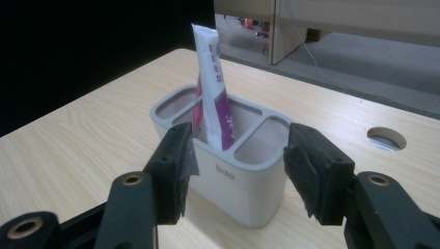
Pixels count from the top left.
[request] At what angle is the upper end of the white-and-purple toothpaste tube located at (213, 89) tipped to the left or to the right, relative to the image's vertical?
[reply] to the left by 8 degrees
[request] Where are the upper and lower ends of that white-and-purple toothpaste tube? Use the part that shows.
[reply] (203, 23) and (222, 150)
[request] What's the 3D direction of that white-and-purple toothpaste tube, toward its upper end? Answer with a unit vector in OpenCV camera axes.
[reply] x=-0.14, y=-0.96, z=-0.25
